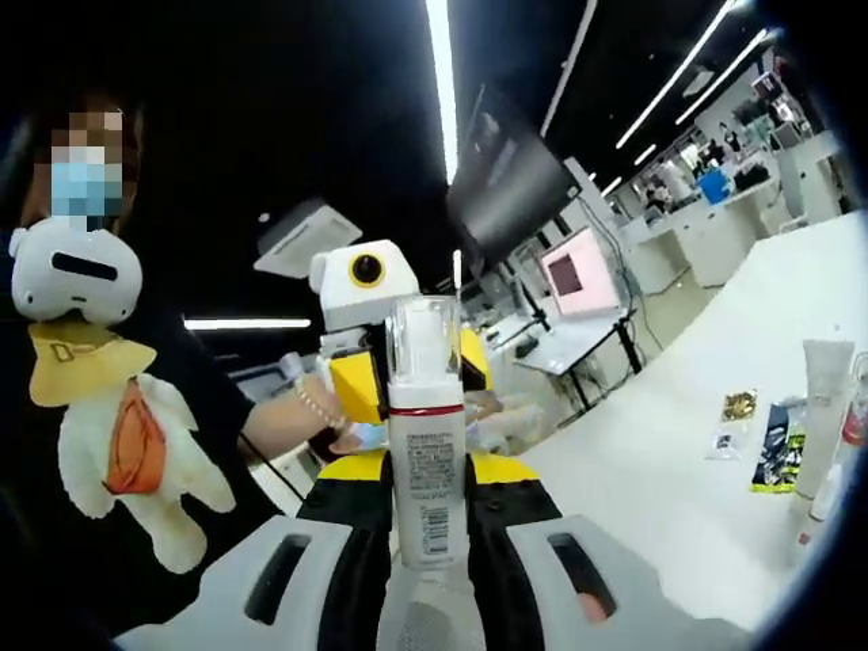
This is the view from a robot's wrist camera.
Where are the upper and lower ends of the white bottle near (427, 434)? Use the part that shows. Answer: (424, 297) and (431, 569)
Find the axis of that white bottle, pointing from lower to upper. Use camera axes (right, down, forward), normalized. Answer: (-0.03, -0.99, 0.15)
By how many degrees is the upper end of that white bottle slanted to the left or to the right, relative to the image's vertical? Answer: left by 1 deg
